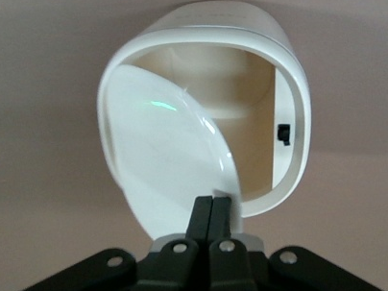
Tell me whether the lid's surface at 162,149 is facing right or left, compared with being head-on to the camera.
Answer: Left.
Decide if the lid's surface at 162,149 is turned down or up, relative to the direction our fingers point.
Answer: Down.
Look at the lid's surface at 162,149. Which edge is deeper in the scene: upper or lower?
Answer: The lower edge.
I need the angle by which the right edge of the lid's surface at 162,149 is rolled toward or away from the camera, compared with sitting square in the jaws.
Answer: 31° toward the camera.
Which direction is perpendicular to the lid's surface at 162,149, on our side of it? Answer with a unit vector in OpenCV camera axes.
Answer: (-0.61, 0.39, -0.69)
